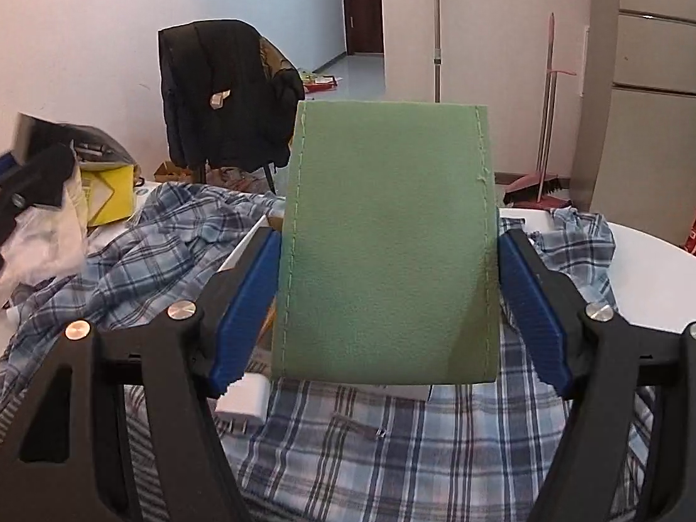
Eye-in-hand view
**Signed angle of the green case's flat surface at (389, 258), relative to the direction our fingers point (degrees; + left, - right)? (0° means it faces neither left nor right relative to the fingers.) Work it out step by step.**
Normal (right, down, forward): (-0.13, -0.13, -0.98)
Fingers: (0.09, -0.56, 0.83)
Result: 3

